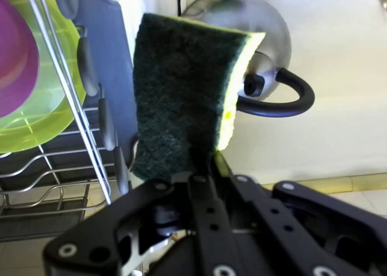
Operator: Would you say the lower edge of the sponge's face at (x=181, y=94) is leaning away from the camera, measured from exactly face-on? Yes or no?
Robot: yes
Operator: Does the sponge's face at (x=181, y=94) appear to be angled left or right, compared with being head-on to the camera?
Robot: left
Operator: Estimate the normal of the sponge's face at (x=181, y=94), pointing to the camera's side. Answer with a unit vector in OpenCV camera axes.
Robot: x=-0.34, y=0.40, z=-0.85
